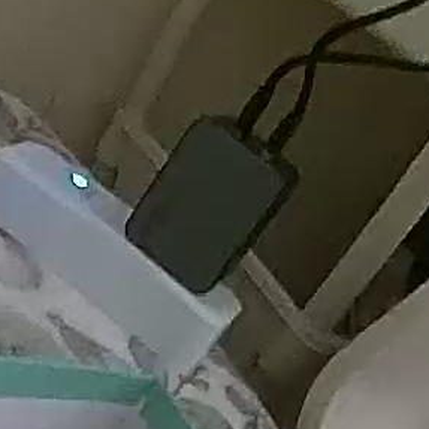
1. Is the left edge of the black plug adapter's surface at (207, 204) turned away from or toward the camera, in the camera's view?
Away from the camera
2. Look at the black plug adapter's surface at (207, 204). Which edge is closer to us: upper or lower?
The upper edge
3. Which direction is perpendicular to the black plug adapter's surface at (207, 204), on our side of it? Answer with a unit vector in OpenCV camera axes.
x=-0.22, y=0.17, z=-0.96
